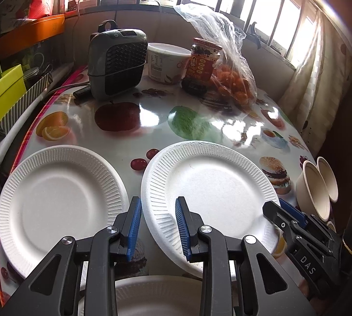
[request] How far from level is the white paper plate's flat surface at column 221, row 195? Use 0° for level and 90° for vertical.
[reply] 1°
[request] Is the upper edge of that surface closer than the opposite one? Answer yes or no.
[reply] No
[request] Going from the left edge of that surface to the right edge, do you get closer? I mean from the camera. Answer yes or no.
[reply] No
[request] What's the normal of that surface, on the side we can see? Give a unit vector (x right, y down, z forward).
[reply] (0.25, -0.60, -0.76)
